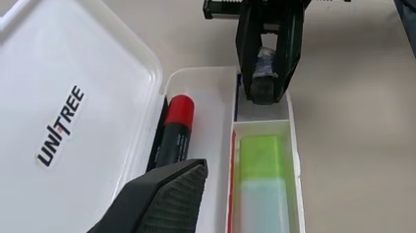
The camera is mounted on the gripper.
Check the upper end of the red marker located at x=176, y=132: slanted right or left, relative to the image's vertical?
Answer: Right
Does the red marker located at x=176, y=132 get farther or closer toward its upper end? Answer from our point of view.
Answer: Farther
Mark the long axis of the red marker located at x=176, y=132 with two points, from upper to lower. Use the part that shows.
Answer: x=184, y=95 and x=168, y=169
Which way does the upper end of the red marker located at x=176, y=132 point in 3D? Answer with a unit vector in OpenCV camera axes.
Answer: [0.09, -0.62, 0.78]
